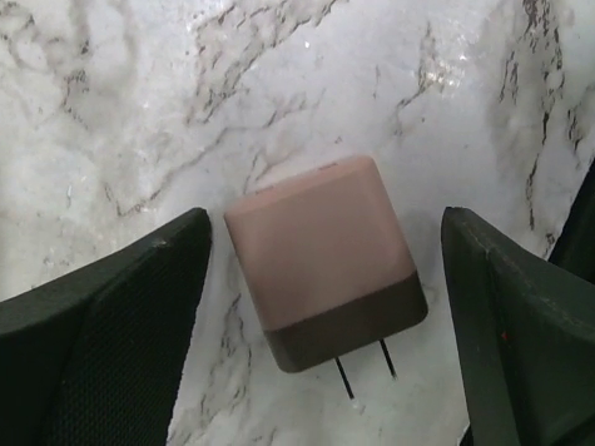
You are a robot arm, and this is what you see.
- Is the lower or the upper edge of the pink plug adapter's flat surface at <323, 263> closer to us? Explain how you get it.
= Normal (right, down, forward): x=-0.02, y=0.14, z=-0.99
Result: The upper edge.
